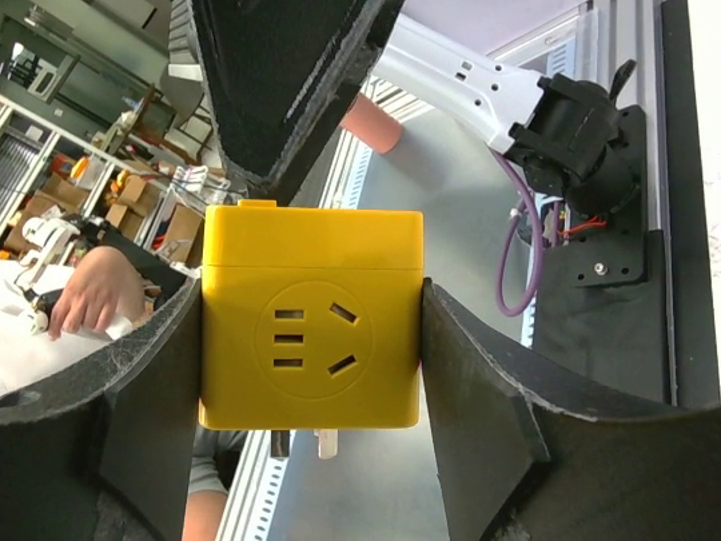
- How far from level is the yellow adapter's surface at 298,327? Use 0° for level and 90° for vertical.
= 63°.
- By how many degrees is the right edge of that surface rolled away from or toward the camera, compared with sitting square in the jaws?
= 4° away from the camera.
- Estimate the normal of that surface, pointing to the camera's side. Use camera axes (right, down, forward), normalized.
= [0.14, 0.01, -0.99]
